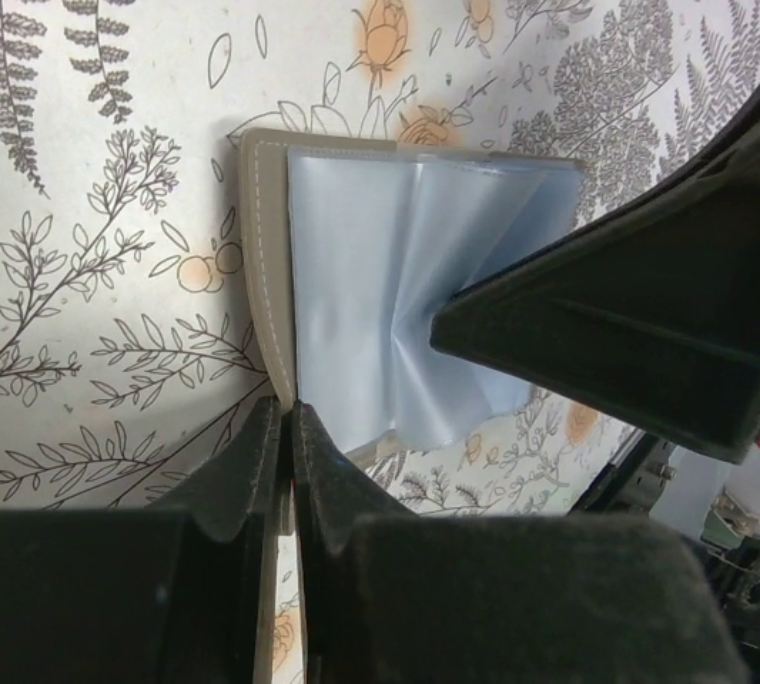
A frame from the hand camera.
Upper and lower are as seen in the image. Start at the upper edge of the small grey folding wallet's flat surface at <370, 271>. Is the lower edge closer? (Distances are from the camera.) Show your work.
Normal (right, down, forward): x=0.71, y=0.21, z=-0.68
Result: no
